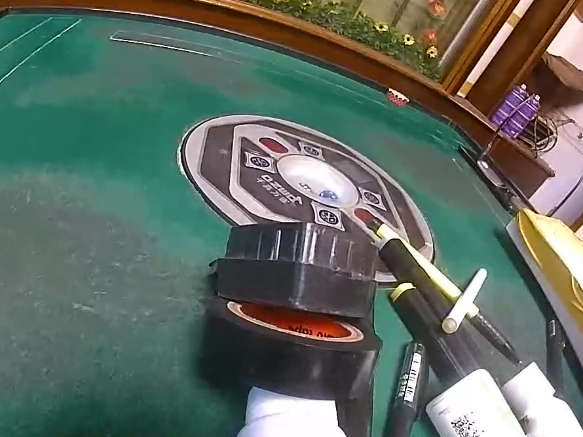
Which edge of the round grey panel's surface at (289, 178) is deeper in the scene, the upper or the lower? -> Upper
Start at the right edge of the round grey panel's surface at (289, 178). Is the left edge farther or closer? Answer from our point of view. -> Closer
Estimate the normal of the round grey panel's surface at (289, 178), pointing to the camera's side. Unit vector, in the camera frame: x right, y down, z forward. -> [0.39, -0.76, -0.53]
